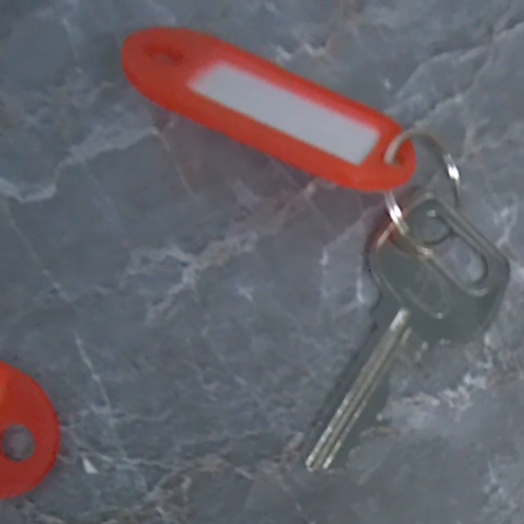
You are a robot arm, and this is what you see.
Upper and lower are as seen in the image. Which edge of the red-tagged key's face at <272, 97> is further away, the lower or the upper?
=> the upper edge
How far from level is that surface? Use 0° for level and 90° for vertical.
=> 32°
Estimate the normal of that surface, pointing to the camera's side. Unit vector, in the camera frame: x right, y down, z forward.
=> (0.02, -0.77, -0.63)
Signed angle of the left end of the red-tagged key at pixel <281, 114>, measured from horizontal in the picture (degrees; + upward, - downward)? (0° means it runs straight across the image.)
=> 24
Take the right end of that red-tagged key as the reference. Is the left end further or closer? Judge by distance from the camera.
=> further
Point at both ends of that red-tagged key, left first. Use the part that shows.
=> <124, 45> and <415, 173>
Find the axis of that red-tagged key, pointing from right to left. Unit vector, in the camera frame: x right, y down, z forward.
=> (-0.90, -0.28, 0.34)
